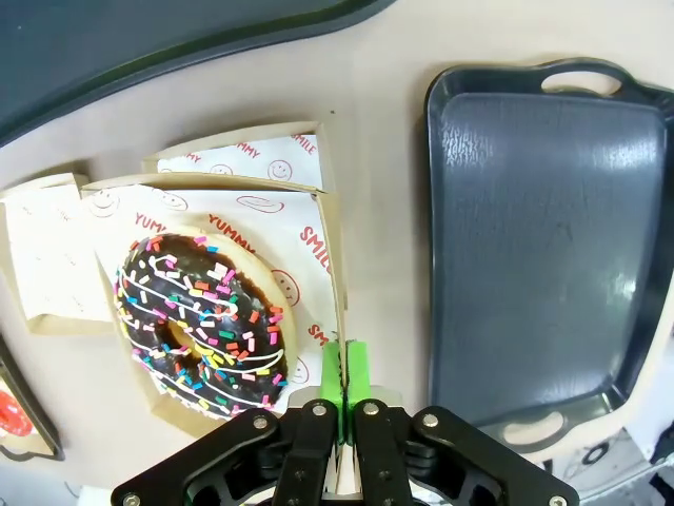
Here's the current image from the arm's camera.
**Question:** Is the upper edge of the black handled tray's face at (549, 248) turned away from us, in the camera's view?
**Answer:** No.

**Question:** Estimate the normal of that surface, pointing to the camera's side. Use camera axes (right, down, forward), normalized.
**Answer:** (0.05, 0.38, -0.92)

